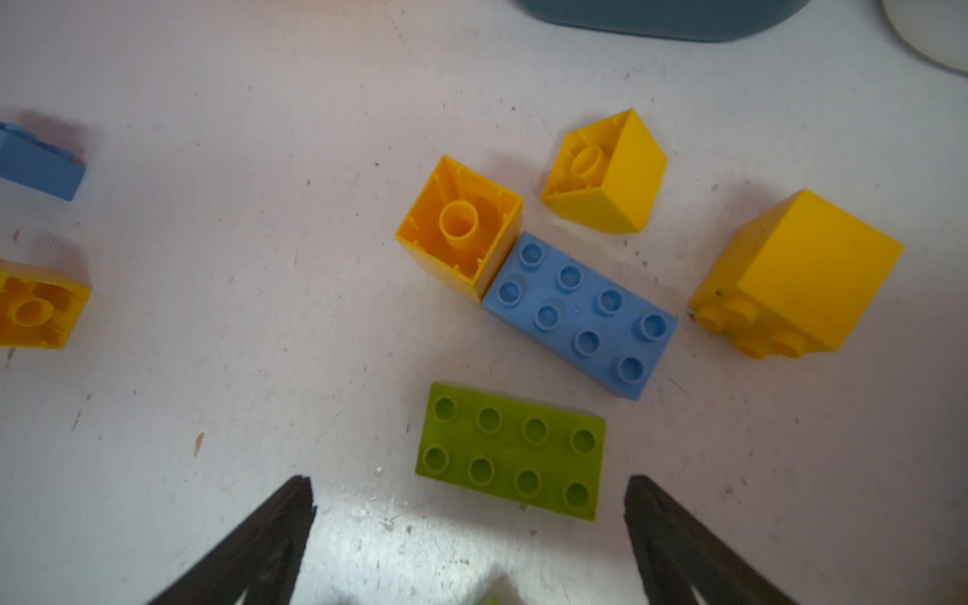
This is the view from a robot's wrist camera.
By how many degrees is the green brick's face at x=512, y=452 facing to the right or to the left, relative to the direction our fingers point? 10° left
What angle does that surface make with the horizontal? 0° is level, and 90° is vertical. 1°
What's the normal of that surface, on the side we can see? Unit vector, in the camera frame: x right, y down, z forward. (-0.07, -0.17, -0.98)
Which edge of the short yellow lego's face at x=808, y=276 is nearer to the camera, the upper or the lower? lower
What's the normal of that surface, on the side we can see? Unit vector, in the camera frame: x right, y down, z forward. (-0.10, -0.16, -0.98)
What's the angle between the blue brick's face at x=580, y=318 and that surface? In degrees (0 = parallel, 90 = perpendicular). 1°
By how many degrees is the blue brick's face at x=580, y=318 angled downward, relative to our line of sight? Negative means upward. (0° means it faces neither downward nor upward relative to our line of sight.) -7
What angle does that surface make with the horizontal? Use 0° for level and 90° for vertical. 0°
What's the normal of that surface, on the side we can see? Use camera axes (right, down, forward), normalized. (-0.08, -0.17, -0.98)
